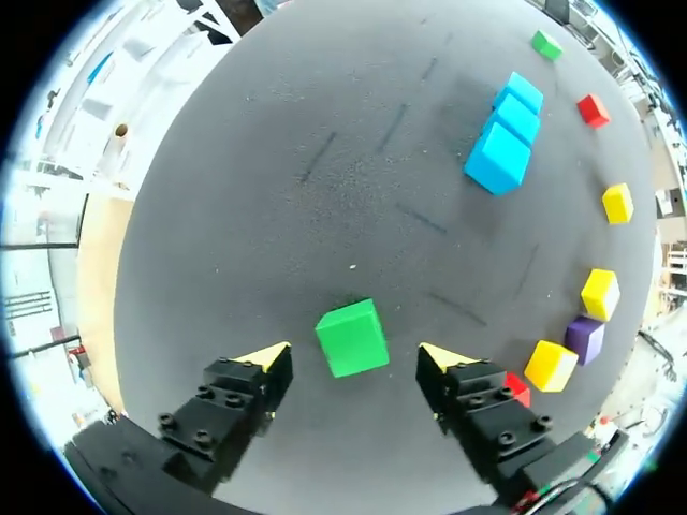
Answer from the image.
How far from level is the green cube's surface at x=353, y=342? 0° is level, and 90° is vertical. 2 deg
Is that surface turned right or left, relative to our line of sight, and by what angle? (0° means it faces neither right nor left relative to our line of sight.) Left by 2 deg
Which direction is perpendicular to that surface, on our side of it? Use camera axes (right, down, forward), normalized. (-0.08, 0.01, -1.00)
